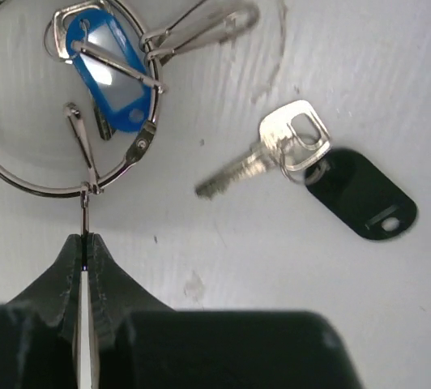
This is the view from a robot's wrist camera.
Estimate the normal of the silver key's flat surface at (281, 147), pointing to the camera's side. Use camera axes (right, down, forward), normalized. [0.12, 0.39, -0.91]
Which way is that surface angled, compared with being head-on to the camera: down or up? down
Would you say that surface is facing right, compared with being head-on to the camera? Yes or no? yes
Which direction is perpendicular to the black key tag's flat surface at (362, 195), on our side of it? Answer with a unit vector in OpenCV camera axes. [0.12, 0.42, -0.90]
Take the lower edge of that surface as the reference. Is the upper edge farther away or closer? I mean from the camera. closer
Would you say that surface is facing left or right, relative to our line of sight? right
